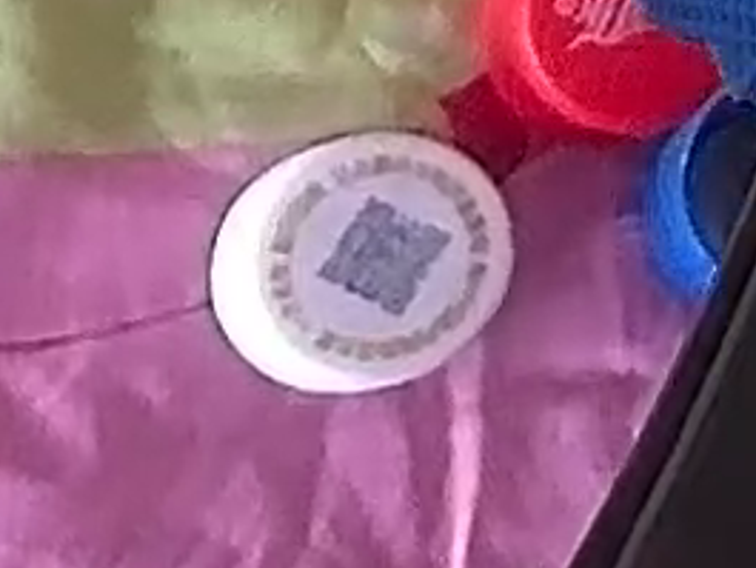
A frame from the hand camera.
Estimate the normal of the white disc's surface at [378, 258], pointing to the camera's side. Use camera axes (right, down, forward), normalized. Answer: x=0.25, y=-0.12, z=-0.96
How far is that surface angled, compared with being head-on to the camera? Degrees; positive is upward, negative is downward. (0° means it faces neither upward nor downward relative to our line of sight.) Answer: 8
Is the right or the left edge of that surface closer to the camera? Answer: Left.
